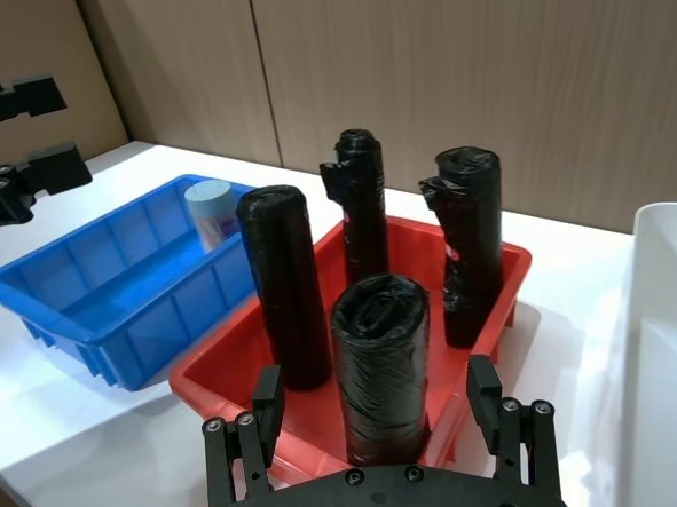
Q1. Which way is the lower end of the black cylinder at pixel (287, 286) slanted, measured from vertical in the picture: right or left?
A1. right

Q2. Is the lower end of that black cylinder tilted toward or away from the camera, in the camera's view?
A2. away

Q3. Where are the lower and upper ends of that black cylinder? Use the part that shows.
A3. (308, 389) and (267, 186)

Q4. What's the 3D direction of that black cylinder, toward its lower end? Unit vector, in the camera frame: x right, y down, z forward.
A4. [0.11, 0.84, 0.53]

